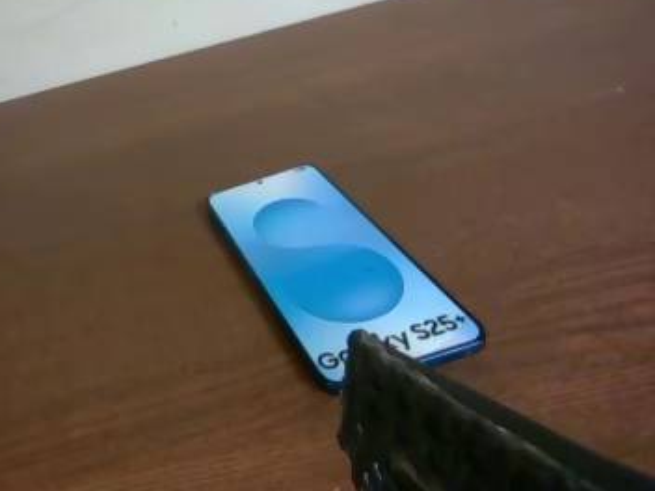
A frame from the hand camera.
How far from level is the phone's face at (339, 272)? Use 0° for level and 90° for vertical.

2 degrees

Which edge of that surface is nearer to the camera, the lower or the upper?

lower

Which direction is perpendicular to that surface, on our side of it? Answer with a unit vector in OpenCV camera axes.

(-0.04, -0.75, -0.66)

